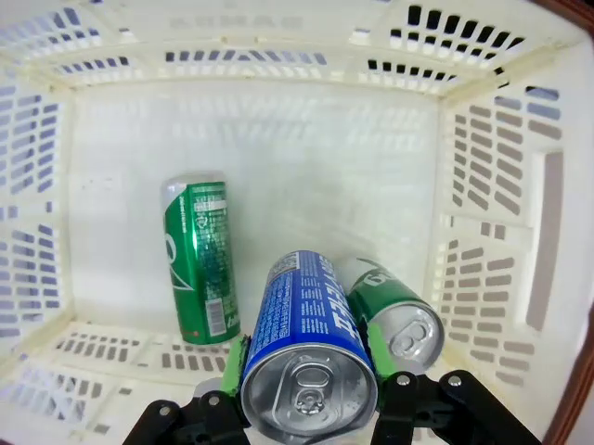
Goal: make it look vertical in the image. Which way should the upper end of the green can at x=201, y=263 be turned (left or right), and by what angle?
Turn it right by 7°
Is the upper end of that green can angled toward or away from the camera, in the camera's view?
Toward
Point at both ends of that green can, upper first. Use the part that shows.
x=193, y=182 and x=212, y=344
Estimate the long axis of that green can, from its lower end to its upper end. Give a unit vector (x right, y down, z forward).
x=-0.06, y=-0.99, z=-0.13
